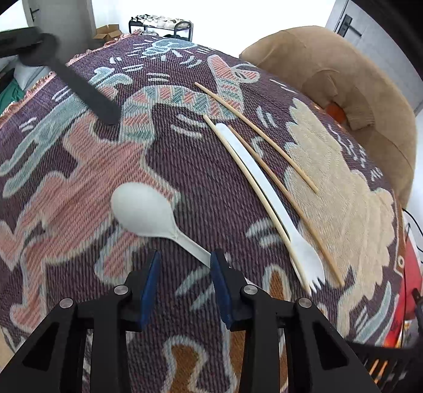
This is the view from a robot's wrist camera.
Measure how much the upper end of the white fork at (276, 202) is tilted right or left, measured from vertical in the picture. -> Left by 31°
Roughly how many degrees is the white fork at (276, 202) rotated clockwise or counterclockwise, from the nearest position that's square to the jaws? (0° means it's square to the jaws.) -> Counterclockwise by 31°
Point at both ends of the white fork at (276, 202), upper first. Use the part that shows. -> (218, 123) and (320, 290)
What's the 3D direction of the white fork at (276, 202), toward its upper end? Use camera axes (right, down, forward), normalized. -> (-0.49, -0.83, 0.28)
